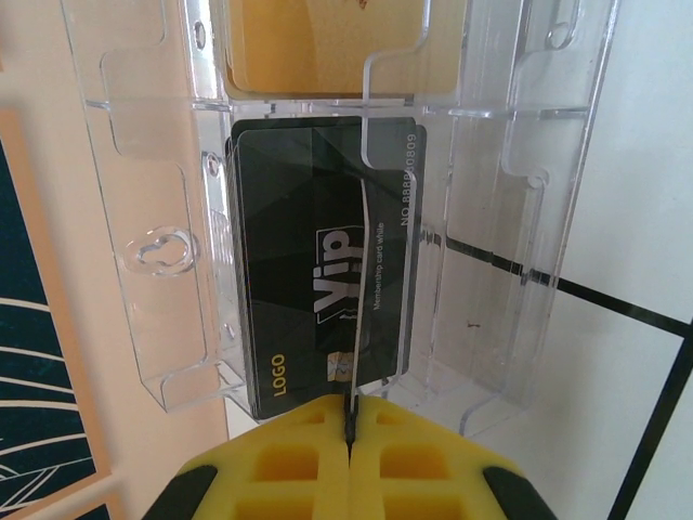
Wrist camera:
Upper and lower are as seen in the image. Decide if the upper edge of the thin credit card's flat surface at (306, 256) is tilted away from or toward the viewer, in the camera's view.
toward the viewer

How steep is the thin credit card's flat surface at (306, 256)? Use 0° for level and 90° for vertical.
70°

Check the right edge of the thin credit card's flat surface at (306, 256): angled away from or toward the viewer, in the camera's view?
away from the viewer

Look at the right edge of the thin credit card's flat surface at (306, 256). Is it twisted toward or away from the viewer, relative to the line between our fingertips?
away from the viewer

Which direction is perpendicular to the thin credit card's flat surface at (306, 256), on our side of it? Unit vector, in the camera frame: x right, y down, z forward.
[0.37, 0.34, -0.86]

